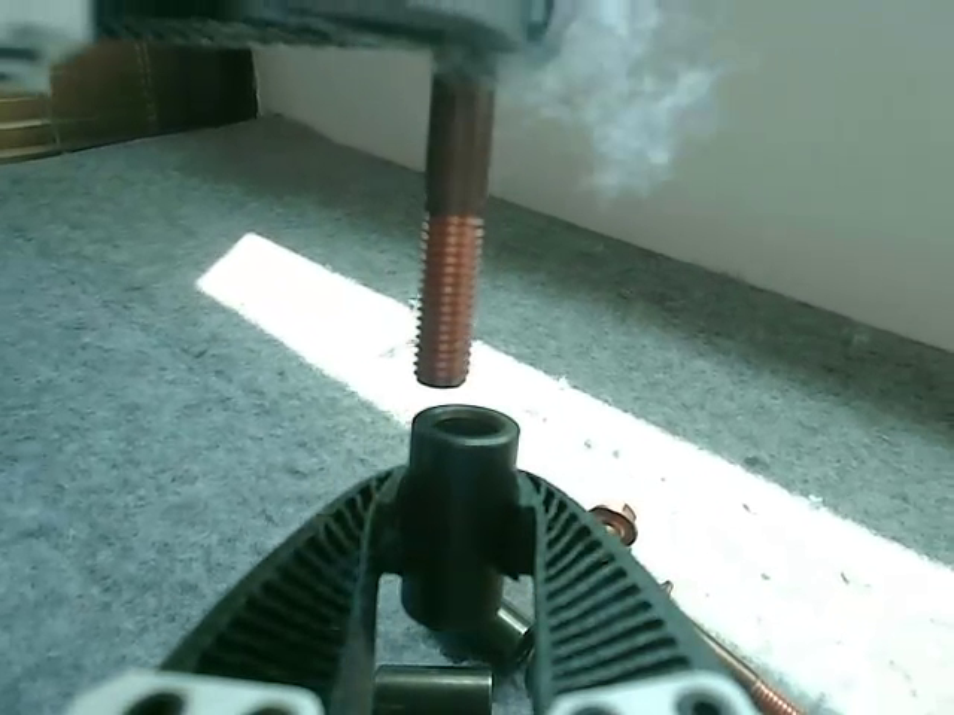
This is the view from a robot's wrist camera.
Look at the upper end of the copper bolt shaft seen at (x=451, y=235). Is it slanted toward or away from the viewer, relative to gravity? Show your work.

Ends: upper (x=463, y=68); lower (x=441, y=387)
Axis, lower to upper (right, down, forward): x=0.08, y=-0.95, z=-0.31
Up: x=0.05, y=-0.83, z=-0.56
Result: Away from the viewer.

